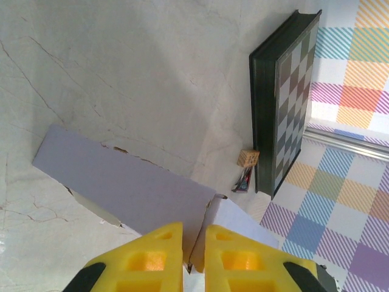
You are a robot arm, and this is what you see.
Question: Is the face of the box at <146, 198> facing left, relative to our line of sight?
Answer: yes

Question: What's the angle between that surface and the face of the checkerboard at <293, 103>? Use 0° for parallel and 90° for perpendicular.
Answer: 89 deg

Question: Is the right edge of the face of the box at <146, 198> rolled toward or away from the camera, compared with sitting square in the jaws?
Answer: toward

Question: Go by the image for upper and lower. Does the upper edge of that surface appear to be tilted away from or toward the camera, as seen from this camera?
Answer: away

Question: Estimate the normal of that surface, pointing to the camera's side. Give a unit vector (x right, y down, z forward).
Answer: (-0.44, -0.31, -0.84)

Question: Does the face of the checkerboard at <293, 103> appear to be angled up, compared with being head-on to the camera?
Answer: no

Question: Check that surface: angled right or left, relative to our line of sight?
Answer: right

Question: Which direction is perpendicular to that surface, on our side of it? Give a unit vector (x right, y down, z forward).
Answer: (0.78, 0.31, -0.54)

